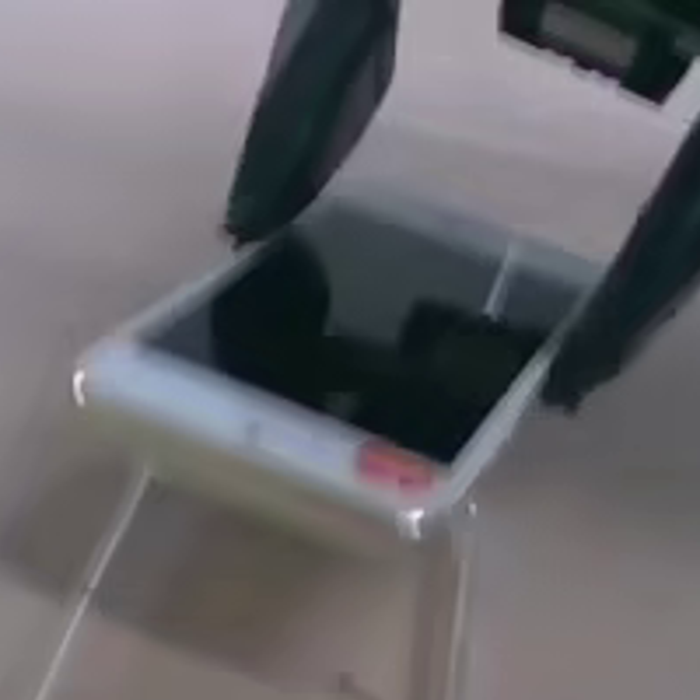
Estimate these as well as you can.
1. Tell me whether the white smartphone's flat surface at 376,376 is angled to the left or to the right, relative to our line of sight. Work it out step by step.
Normal (right, down, forward): (0.22, -0.89, -0.40)
Result: right
